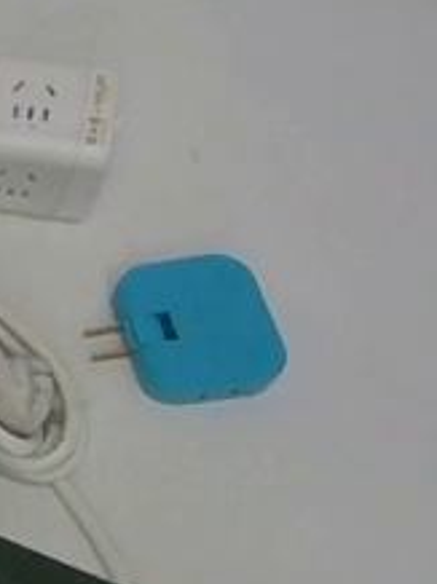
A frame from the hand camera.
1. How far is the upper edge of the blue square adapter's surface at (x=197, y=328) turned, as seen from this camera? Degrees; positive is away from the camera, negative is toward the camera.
25
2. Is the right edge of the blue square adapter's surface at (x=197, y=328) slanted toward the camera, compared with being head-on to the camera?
Nope
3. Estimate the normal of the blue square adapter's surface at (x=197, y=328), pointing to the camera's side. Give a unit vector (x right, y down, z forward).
x=0.22, y=-0.43, z=-0.87
